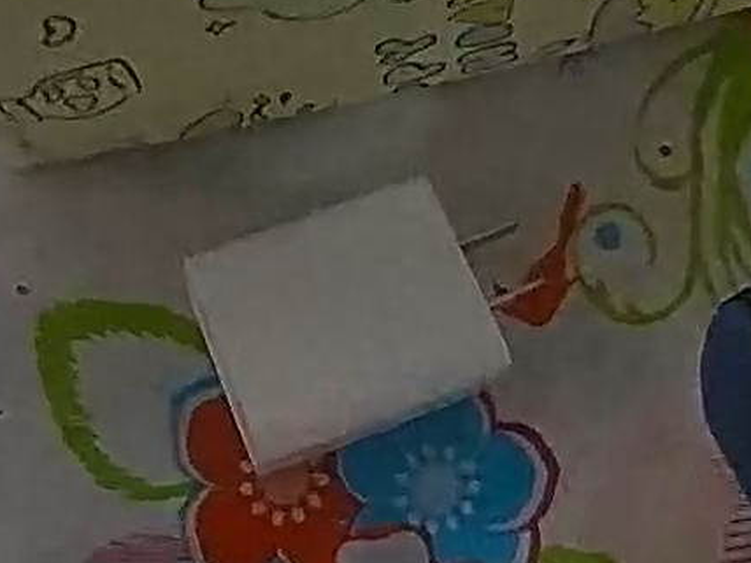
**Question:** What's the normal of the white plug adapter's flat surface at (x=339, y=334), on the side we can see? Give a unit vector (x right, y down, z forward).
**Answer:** x=0.13, y=-0.27, z=-0.96

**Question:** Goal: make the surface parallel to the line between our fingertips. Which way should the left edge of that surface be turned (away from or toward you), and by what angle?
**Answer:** turn it 1° away from me

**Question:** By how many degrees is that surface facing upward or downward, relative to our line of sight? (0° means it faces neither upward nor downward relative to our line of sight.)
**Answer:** 13° up

